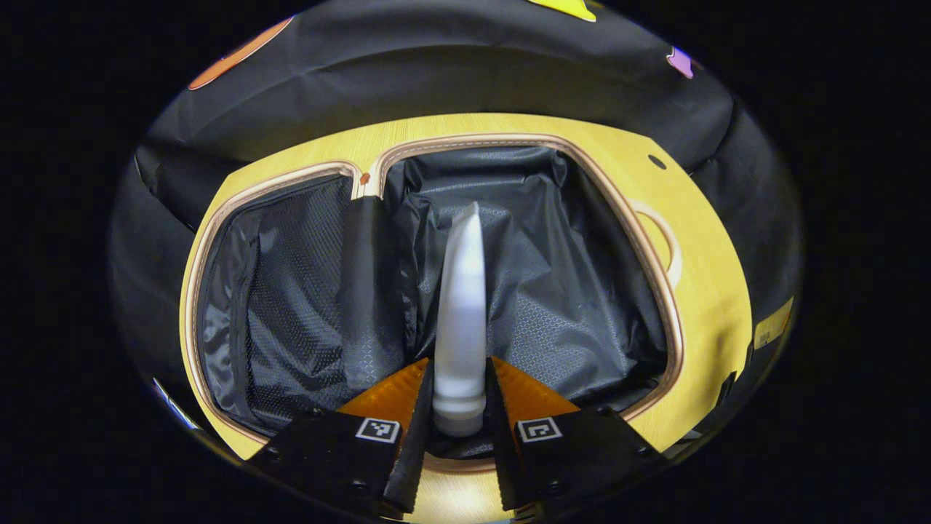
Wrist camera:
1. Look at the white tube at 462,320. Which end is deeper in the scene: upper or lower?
the upper end
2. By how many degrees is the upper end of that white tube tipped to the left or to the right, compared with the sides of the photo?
to the right by 3 deg
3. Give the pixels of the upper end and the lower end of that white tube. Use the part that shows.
469,201 and 456,437
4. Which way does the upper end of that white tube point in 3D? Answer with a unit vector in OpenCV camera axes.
x=0.04, y=-0.85, z=0.53
